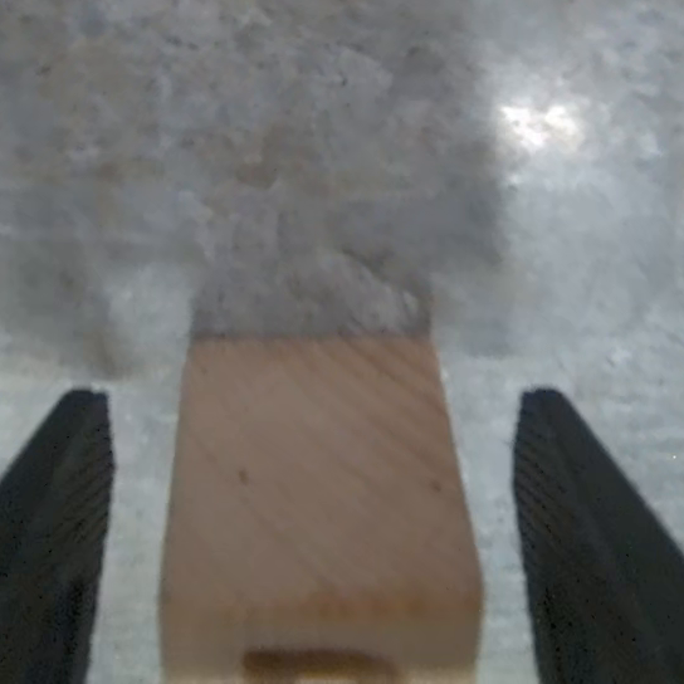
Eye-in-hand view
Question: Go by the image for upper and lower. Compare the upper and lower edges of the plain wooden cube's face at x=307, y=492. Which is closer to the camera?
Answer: lower

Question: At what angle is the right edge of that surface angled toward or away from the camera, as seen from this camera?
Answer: away by 2 degrees

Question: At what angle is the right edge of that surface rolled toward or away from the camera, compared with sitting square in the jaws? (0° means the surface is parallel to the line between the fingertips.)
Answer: away by 2 degrees

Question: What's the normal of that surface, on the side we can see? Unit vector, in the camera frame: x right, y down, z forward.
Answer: x=0.05, y=-0.68, z=-0.73

